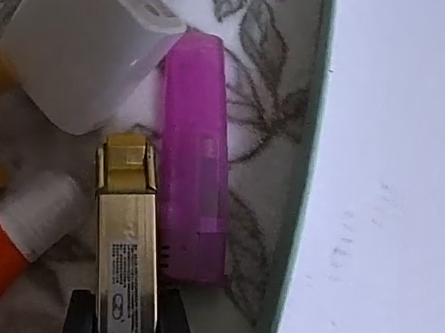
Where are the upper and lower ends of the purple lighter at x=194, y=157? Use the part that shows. x=192, y=30 and x=192, y=284
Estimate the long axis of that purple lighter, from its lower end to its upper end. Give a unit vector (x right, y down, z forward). (-0.02, -0.94, 0.34)
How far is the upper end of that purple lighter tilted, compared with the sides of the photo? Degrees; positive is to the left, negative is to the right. 0
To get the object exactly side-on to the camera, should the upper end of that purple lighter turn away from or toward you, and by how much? turn it toward me by 23°
